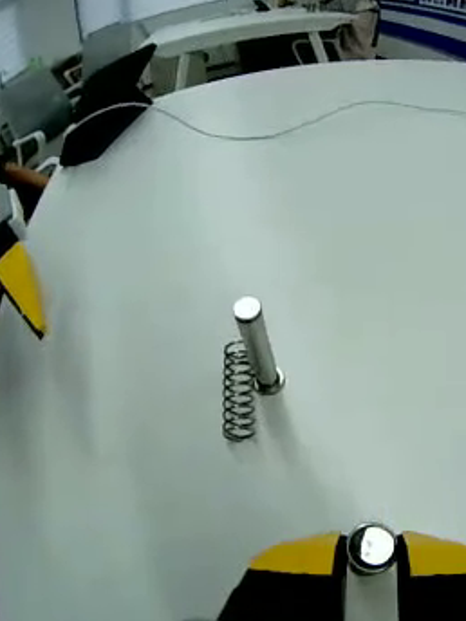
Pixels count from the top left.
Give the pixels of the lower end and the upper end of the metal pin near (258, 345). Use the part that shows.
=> (274, 393) and (242, 297)
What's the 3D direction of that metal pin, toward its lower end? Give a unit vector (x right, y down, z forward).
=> [0.24, 0.66, 0.71]
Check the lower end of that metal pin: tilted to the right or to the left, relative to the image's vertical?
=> To the right.
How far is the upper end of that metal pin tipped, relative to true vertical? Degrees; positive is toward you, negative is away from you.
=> -1
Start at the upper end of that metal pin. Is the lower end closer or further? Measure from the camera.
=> Further.
